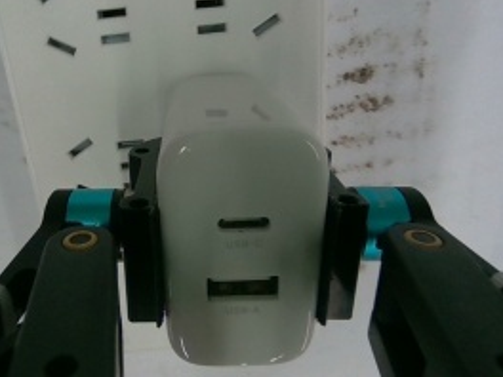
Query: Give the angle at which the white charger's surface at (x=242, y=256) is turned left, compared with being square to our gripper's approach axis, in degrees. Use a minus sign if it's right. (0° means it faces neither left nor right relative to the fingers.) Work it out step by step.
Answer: Normal (right, down, forward): (0.16, 0.44, -0.88)
Fingers: (-0.16, -0.40, 0.90)
Result: 0
